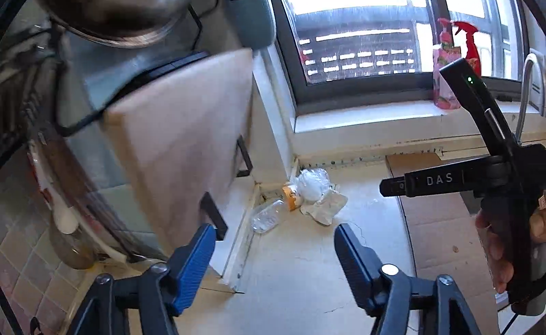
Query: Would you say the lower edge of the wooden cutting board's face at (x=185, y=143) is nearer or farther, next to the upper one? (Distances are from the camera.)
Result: farther
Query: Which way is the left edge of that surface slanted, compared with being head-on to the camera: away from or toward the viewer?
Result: toward the viewer
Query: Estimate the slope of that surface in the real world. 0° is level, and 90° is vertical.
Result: 71 degrees
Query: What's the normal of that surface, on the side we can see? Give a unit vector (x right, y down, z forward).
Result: x=0.98, y=0.14, z=-0.12
